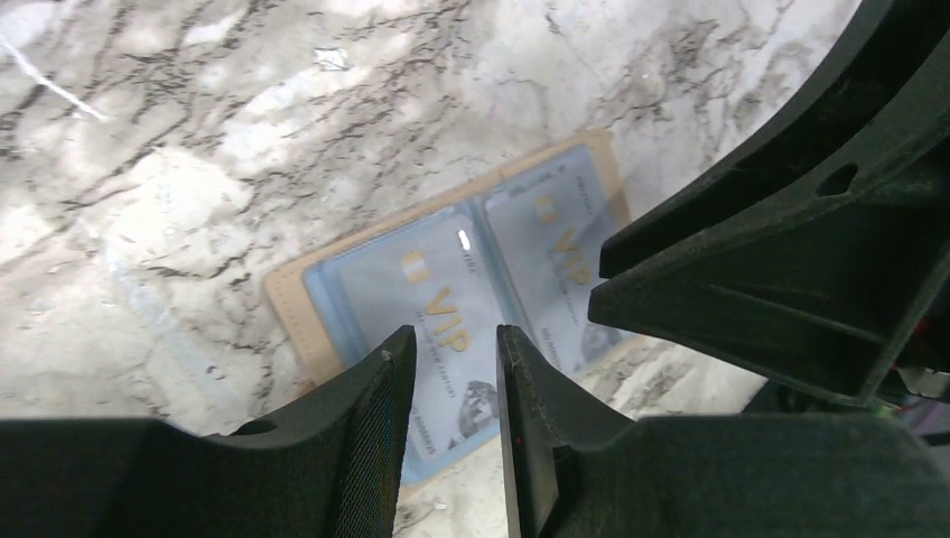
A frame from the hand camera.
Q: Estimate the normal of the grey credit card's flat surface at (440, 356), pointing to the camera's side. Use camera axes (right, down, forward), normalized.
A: x=0.46, y=0.07, z=-0.89
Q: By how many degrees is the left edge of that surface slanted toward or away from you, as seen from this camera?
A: 24 deg toward me
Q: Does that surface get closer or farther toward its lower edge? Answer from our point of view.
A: farther
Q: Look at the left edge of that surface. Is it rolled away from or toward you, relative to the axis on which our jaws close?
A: toward me
